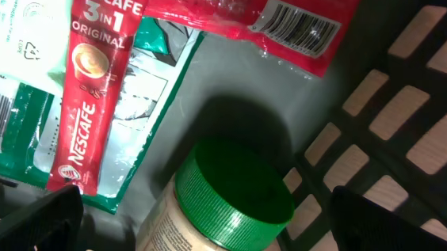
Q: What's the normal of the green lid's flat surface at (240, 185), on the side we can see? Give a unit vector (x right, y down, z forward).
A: (0.50, -0.72, -0.48)
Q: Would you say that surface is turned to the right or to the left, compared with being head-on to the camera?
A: to the right
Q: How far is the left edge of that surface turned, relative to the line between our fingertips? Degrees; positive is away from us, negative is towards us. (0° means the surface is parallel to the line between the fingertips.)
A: -27
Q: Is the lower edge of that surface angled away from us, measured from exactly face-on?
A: no
